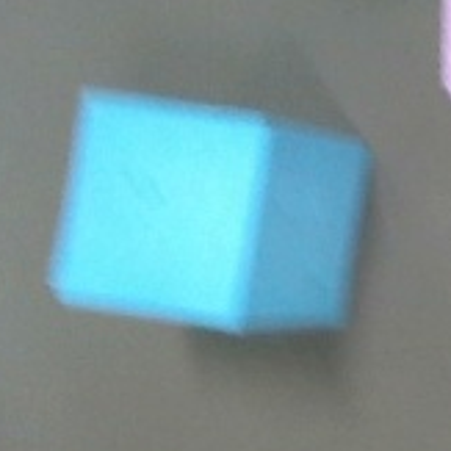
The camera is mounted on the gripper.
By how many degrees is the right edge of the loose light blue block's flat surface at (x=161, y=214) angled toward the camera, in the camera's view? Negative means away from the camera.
36
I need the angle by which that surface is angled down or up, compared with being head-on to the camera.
5 deg up.
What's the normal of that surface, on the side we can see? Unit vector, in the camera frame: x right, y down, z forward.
(-0.55, -0.07, -0.83)
